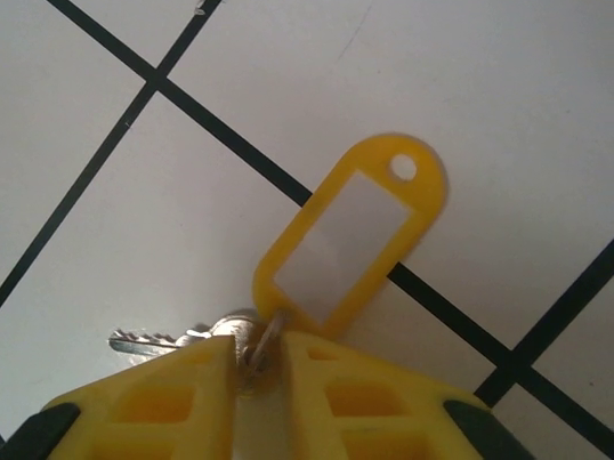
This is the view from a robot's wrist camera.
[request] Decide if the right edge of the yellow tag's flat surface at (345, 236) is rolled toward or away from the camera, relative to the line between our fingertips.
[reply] toward
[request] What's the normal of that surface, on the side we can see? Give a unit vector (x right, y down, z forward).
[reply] x=-0.19, y=0.00, z=-0.98
